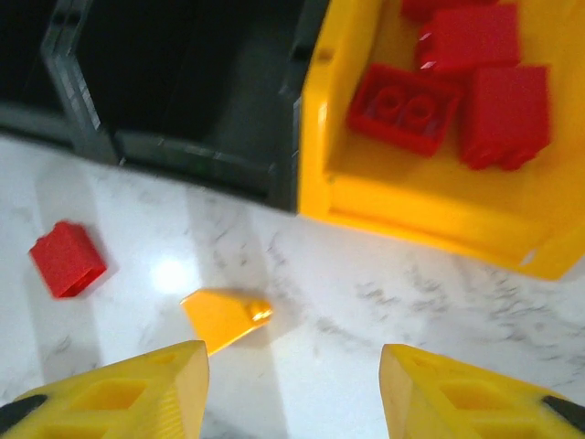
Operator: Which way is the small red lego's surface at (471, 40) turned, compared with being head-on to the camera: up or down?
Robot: up
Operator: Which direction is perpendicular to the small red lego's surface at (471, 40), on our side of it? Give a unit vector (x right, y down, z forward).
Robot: [-0.19, -0.10, -0.98]
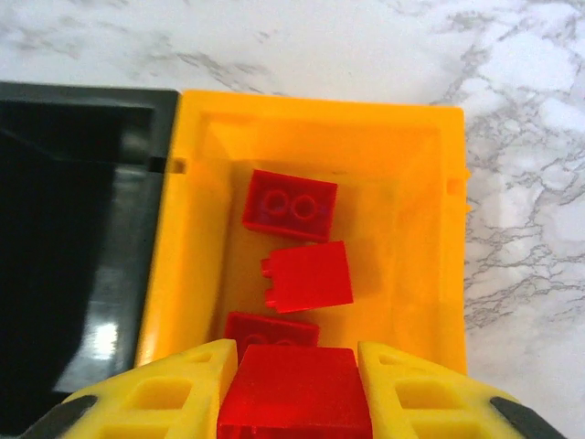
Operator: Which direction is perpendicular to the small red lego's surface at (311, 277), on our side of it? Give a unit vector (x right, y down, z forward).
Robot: [-0.03, -0.11, -0.99]
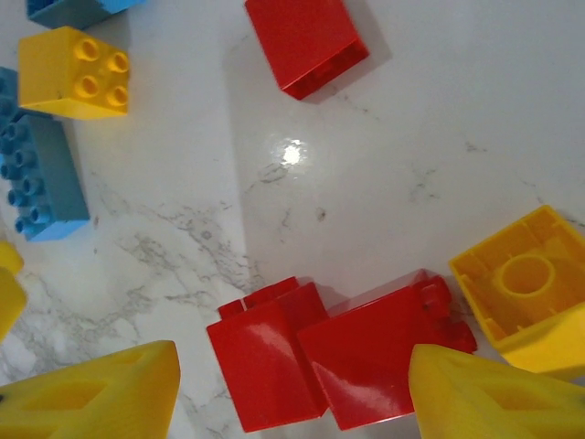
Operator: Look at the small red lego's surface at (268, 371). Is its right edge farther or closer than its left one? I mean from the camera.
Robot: closer
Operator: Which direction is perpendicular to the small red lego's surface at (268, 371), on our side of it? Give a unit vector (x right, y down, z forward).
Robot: [-0.45, 0.03, -0.89]
